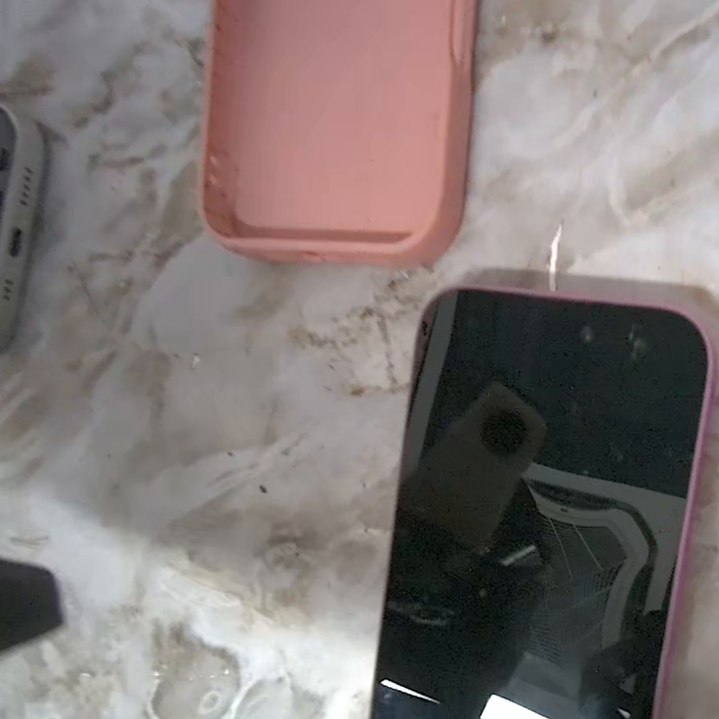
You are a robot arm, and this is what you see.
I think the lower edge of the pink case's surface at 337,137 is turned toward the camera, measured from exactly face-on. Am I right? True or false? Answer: True
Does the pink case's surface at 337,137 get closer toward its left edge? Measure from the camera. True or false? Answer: False
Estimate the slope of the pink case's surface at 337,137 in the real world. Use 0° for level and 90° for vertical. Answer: 1 degree
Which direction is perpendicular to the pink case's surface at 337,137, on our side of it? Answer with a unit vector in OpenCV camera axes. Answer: x=-0.62, y=-0.19, z=-0.76
